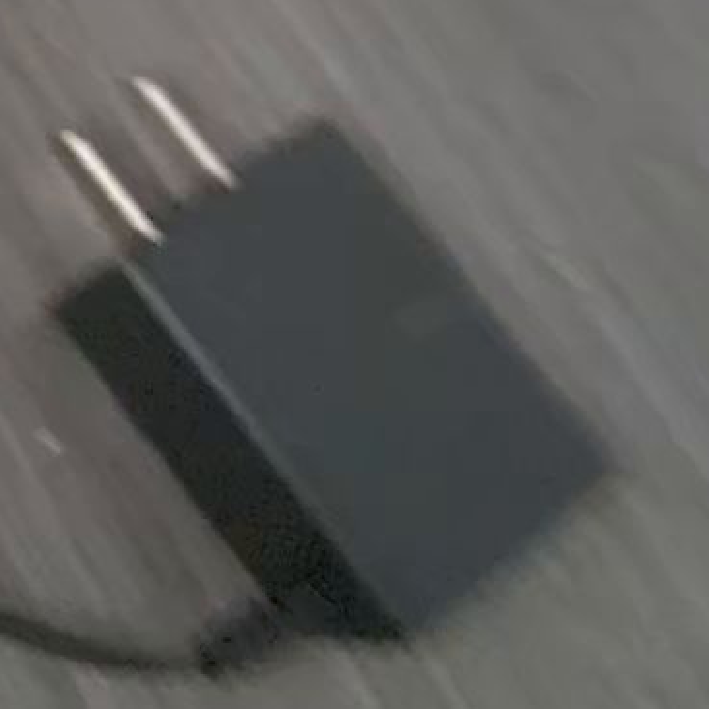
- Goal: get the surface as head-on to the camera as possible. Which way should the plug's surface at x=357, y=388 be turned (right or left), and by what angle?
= Turn it 32° left
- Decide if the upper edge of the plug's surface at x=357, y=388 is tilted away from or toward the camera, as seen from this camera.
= Away
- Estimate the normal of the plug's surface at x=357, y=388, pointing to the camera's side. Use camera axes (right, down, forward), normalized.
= (0.52, -0.19, -0.83)
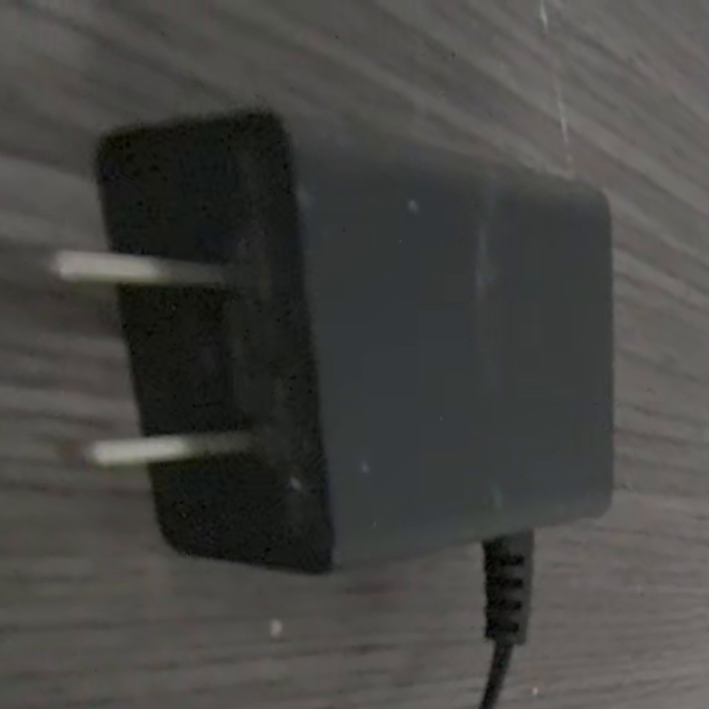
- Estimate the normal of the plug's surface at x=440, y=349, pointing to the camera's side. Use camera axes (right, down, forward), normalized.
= (0.71, -0.05, -0.71)
